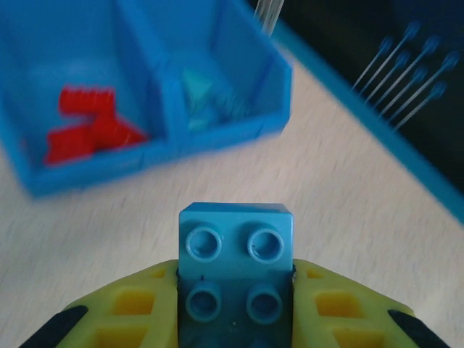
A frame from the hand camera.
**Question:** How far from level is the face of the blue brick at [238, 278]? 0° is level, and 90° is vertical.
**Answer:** 32 deg

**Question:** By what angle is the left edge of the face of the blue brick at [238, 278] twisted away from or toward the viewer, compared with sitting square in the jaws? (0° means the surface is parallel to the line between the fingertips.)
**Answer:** 1 deg toward

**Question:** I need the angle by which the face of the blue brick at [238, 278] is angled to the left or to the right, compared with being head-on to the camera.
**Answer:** 2 deg right

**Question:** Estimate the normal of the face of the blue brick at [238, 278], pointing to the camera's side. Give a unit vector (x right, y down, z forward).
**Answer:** [0.00, -0.02, -1.00]

